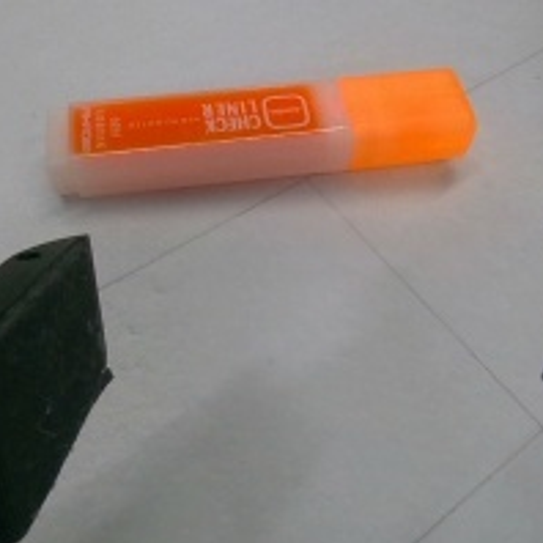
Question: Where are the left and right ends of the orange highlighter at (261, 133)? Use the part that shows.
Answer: (46, 155) and (475, 112)

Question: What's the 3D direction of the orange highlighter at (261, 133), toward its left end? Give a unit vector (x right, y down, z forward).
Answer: (-0.99, 0.13, -0.11)

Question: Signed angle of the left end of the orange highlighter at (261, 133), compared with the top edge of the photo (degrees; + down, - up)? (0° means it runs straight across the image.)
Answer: 6

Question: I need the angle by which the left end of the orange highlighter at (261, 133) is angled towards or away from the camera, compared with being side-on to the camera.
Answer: 8° towards the camera

